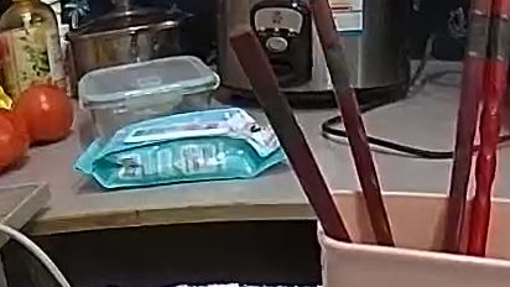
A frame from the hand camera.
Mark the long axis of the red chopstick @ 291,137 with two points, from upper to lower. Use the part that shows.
238,31 and 342,245

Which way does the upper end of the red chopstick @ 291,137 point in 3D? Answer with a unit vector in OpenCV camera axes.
(-0.41, -0.80, -0.44)

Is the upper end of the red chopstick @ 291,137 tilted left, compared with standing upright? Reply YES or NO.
YES

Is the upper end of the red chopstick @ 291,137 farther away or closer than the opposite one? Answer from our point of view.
closer

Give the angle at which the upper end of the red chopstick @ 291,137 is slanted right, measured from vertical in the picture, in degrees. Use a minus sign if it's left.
-26

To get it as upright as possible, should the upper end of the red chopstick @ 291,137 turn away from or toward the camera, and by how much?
turn it away from the camera by 12°

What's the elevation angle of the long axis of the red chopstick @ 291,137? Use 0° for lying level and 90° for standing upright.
66°

